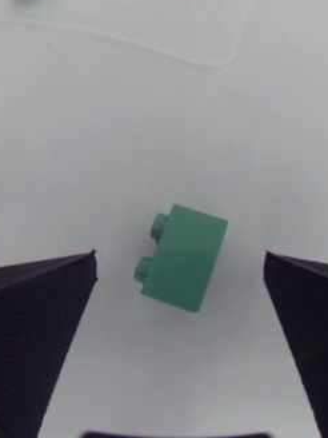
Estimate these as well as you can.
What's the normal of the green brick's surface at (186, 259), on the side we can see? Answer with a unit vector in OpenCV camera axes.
x=-0.05, y=-0.15, z=-0.99

